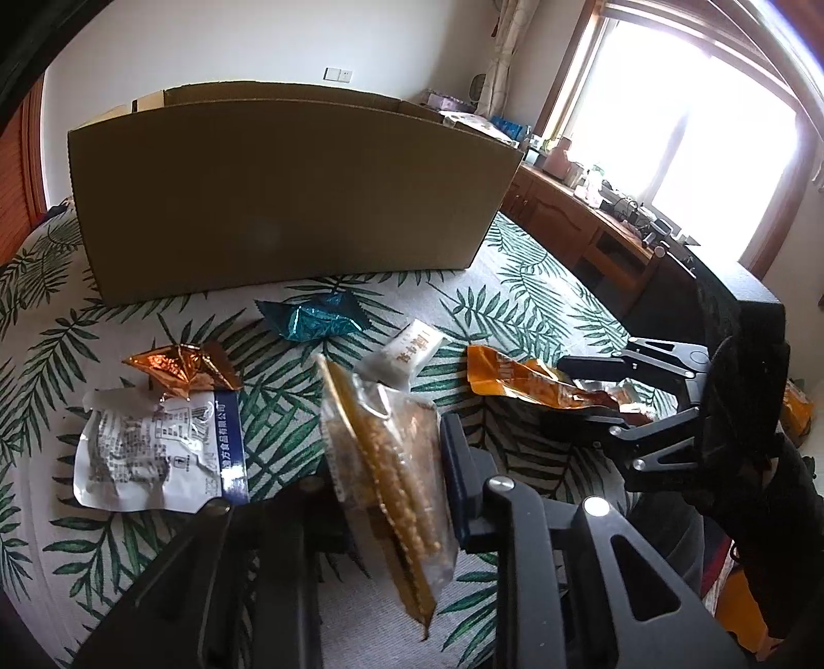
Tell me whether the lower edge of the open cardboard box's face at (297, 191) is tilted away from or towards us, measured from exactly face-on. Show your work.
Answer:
Normal (right, down, forward): (0.43, 0.75, -0.50)
Result: Away
